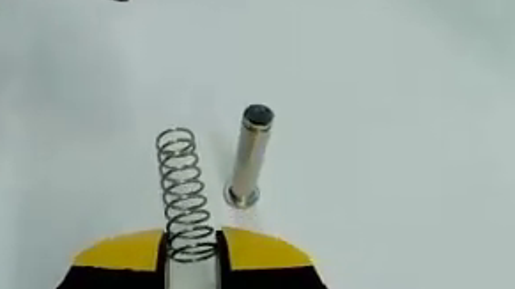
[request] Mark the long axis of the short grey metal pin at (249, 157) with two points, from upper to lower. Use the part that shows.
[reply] (260, 104) and (237, 208)
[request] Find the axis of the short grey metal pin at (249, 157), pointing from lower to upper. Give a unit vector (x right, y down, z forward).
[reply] x=0.13, y=-0.61, z=-0.78
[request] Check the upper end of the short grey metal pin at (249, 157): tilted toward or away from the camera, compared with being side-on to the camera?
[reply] toward the camera
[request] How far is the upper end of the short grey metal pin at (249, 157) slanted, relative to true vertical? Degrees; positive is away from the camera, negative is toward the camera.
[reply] -1
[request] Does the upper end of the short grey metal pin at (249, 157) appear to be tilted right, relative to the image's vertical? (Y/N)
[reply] Y
